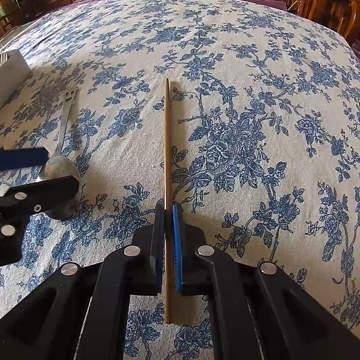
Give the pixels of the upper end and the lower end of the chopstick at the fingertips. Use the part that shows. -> (167, 78) and (169, 323)
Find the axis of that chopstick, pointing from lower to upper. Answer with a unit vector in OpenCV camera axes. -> [-0.04, -0.91, 0.41]
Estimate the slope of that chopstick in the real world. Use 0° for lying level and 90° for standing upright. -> 0°
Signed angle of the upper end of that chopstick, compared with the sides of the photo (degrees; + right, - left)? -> -1
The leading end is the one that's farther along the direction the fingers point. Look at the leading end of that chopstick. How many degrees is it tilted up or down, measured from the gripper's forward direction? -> 46° up
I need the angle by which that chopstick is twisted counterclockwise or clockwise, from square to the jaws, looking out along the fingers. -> 1° counterclockwise
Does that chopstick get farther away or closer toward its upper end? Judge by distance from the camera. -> farther away
